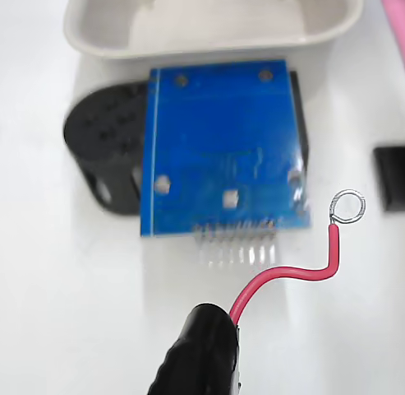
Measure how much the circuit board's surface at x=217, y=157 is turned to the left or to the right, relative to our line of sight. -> To the left by 6 deg.
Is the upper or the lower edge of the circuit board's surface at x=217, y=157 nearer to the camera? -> The lower edge.
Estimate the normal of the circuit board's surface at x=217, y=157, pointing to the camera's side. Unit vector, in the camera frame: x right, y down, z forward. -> x=-0.10, y=-0.57, z=-0.81
